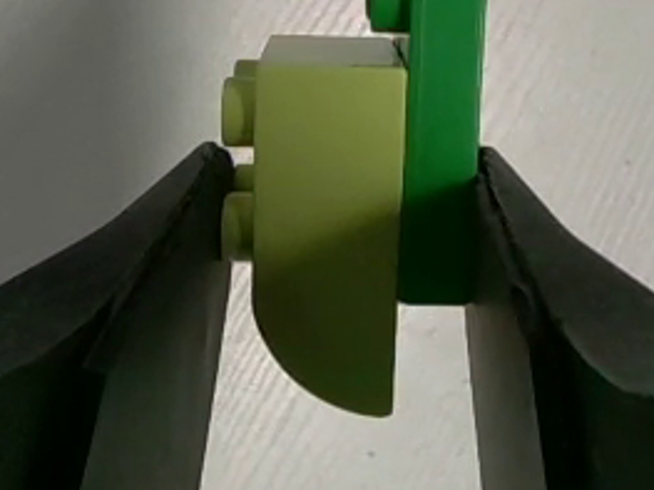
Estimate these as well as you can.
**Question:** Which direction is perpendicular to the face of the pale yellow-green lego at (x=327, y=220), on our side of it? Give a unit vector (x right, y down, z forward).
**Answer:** x=-0.06, y=0.28, z=-0.96

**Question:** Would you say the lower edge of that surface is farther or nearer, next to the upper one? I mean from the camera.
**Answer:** farther

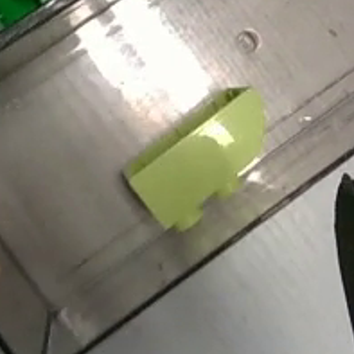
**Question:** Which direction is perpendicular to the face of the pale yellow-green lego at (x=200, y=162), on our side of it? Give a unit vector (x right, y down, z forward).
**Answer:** x=0.13, y=0.08, z=-0.99

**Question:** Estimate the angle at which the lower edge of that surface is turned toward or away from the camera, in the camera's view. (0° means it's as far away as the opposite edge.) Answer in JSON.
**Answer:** {"direction": "away", "degrees": 3}

